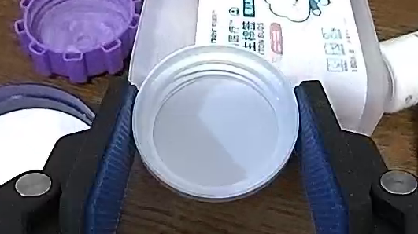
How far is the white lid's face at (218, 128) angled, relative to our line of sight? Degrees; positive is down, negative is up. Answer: -19
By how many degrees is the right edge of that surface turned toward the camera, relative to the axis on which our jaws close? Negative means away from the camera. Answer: 2
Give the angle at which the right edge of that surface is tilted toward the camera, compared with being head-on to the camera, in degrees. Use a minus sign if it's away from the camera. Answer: 1
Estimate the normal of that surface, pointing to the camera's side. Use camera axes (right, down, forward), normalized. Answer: x=-0.04, y=-0.34, z=-0.94
